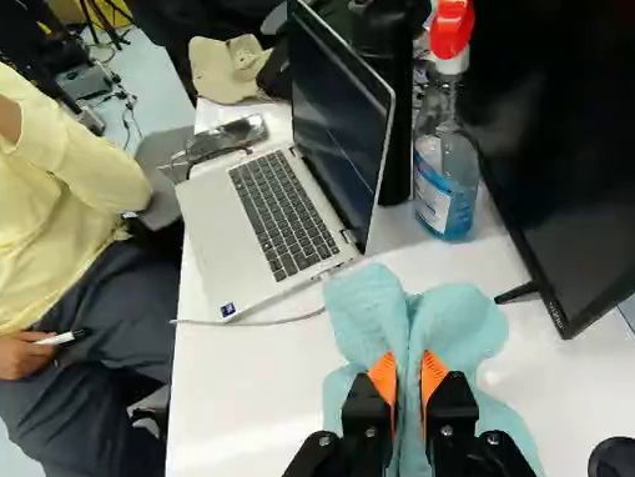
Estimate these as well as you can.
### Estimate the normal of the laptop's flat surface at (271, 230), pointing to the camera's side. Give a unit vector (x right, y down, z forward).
(-0.28, -0.62, -0.74)

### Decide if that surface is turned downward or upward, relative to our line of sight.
up

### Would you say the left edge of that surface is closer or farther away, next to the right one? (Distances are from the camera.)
farther away

